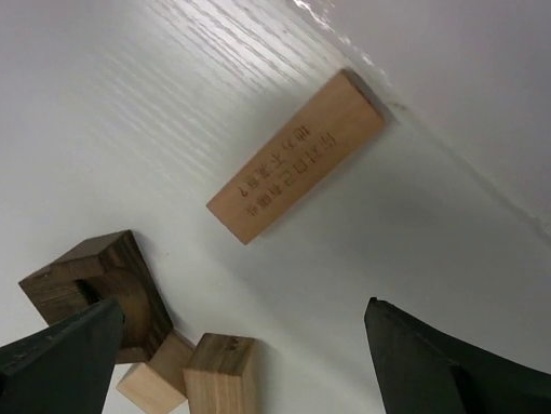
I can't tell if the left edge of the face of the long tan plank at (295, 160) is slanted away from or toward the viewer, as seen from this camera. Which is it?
away
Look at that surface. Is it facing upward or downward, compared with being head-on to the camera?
down
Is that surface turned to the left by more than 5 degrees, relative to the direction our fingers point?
yes
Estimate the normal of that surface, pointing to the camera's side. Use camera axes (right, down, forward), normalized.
(-0.19, 0.33, -0.92)
